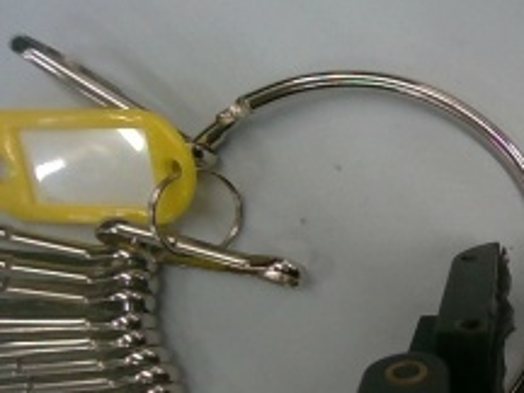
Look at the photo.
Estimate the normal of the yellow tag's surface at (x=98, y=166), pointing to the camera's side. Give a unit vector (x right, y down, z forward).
x=-0.52, y=0.10, z=-0.85

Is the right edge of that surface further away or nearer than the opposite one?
Nearer.

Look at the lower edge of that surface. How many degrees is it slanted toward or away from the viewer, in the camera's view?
6 degrees away from the viewer.

